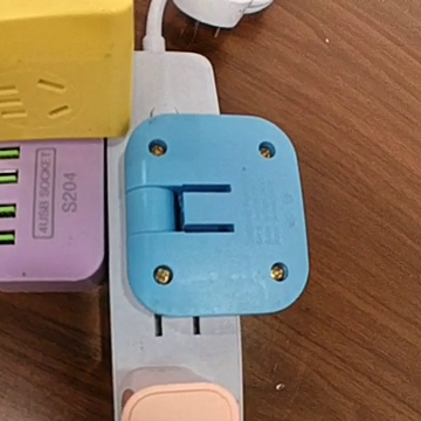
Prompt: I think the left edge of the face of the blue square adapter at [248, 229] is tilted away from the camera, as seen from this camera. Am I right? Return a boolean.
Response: False

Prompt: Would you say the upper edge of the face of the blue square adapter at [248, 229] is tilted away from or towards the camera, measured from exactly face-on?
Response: Away

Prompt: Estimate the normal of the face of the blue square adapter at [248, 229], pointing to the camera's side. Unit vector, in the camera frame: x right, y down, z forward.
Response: (0.19, -0.27, -0.94)

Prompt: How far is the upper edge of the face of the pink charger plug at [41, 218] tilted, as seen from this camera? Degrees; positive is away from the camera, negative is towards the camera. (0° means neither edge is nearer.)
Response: 15

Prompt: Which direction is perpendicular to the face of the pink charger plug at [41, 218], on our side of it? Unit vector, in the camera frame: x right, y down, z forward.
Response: (0.24, -0.28, -0.93)

